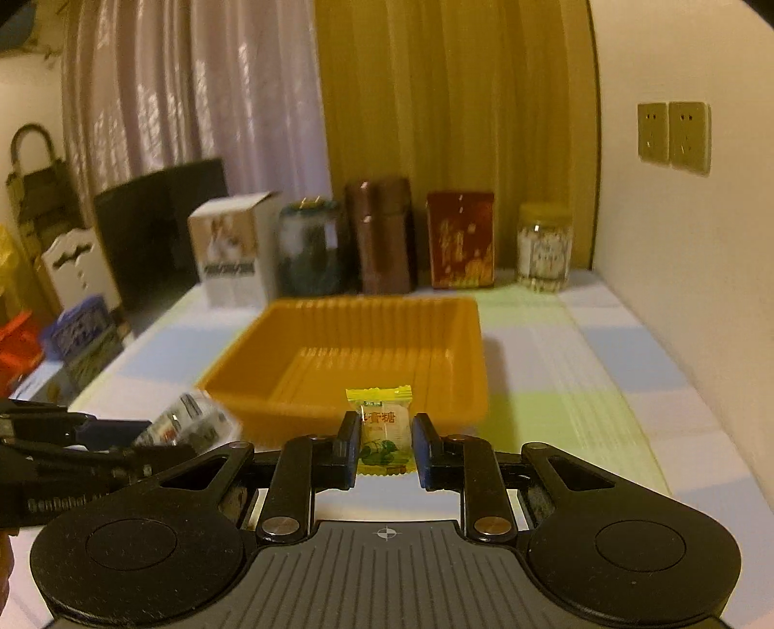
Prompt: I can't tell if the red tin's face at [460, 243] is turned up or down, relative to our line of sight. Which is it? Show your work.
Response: Normal (right, down, forward): (-0.06, 0.46, -0.88)
Result: Down

